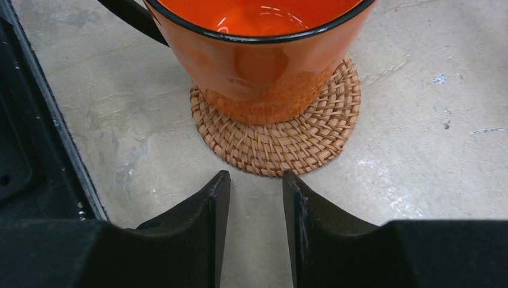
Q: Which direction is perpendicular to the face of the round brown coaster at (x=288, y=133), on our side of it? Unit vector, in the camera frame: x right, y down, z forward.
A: (-0.04, -0.23, -0.97)
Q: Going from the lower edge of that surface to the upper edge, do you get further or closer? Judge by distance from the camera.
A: Further
